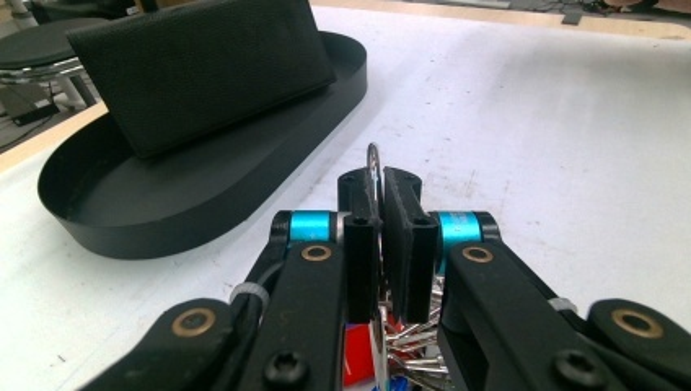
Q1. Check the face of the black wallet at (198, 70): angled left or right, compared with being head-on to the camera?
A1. Right

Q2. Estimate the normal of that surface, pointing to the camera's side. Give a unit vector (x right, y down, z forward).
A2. [0.51, 0.16, -0.84]

